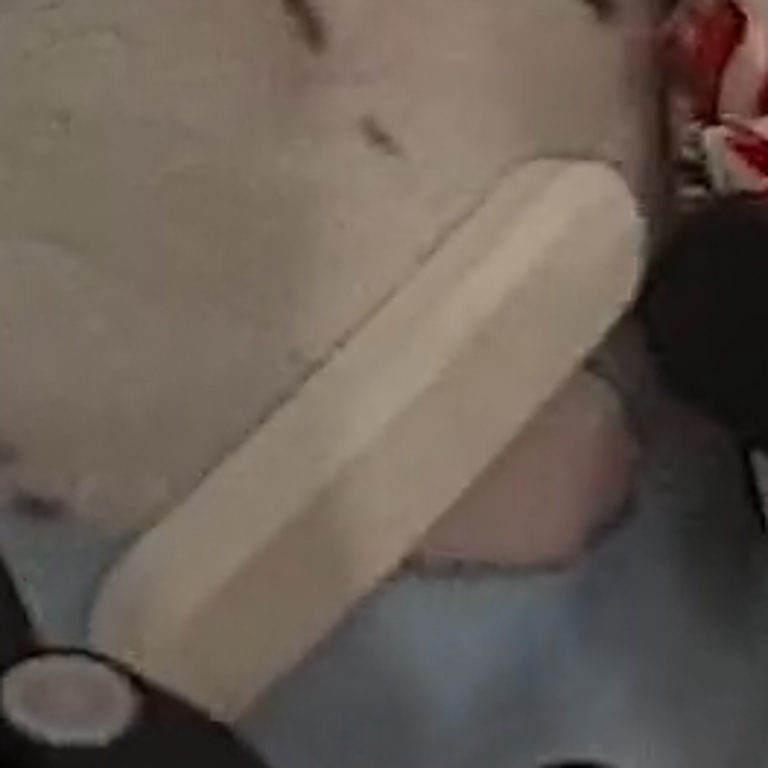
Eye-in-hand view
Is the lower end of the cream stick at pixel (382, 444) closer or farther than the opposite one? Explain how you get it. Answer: Ends: lower (125, 700); upper (619, 169)
Axis, upper to lower (right, down, forward): (-0.63, 0.65, -0.42)
Result: closer
